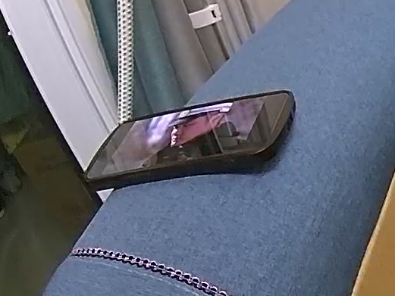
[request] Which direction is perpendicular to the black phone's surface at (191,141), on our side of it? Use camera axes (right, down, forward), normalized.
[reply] [-0.38, -0.79, -0.49]
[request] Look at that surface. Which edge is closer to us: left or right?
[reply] right
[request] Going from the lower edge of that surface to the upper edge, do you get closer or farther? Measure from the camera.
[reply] farther
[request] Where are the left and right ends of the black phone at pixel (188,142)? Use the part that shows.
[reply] (82,165) and (297,123)
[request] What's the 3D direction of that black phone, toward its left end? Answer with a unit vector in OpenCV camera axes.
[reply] [-0.88, 0.14, 0.45]
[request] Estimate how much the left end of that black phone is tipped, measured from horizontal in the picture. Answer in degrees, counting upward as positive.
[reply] -11
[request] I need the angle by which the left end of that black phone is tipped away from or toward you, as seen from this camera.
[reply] away by 29 degrees
